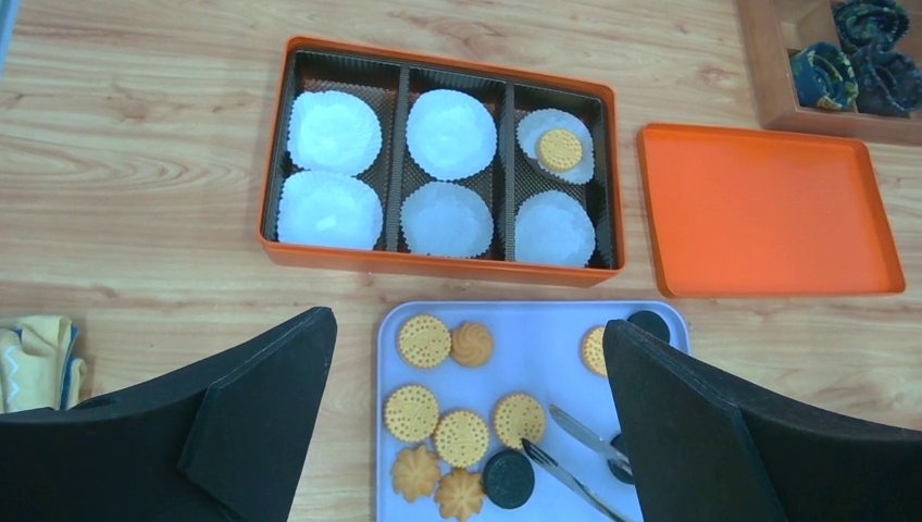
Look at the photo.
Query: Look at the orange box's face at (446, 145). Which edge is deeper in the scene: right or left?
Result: The right edge.
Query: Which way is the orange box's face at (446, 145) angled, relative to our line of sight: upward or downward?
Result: Upward.
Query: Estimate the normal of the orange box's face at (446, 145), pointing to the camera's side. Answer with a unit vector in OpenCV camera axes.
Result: x=0.18, y=-0.25, z=-0.95
